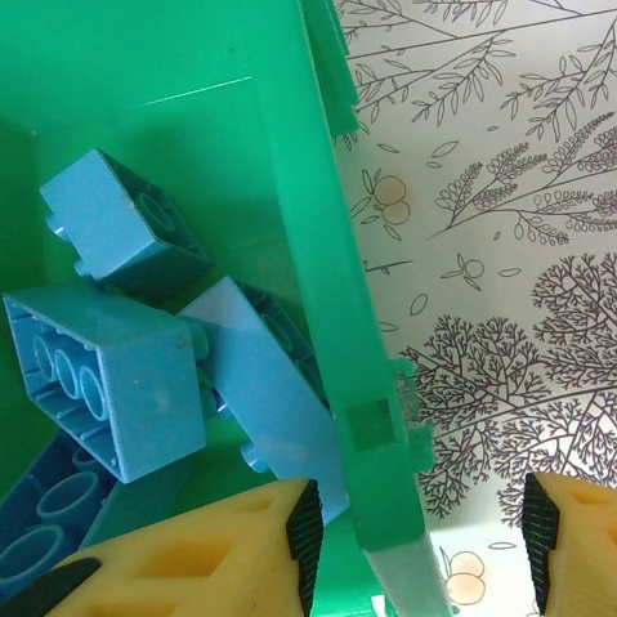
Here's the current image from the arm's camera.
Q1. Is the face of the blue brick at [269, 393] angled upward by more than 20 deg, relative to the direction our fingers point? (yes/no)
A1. yes

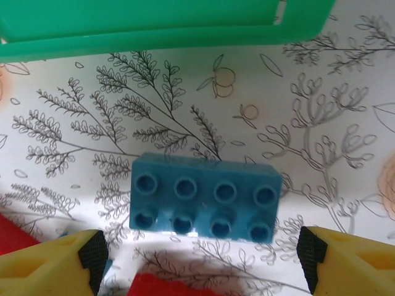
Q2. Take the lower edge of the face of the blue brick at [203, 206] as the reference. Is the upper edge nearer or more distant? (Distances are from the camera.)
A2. nearer

